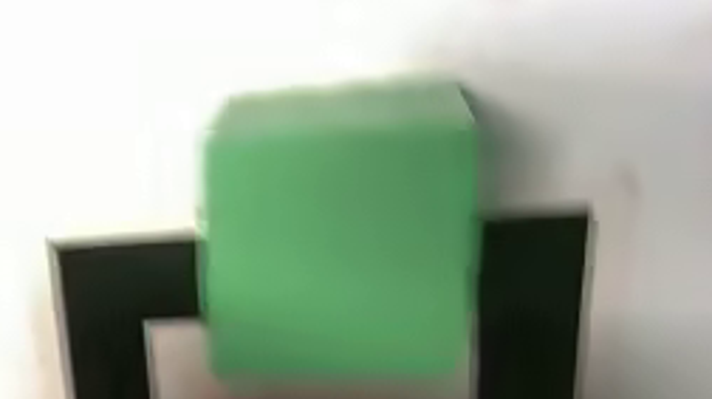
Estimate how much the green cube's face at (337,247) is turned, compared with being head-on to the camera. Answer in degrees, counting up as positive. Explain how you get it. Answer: Normal (right, down, forward): [0.02, 0.23, -0.97]
Result: -15
